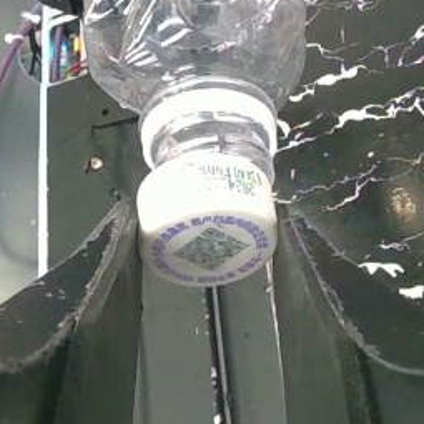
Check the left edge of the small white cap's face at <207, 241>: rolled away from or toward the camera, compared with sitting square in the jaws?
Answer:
Toward the camera.
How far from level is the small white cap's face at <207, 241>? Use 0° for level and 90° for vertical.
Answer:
74°.
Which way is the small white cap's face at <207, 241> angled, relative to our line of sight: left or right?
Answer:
Right.
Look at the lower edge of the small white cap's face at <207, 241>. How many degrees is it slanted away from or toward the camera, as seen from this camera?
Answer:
Away from the camera by 56°.
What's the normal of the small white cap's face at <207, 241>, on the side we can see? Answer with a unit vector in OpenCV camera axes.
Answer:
(0.14, 0.80, -0.58)
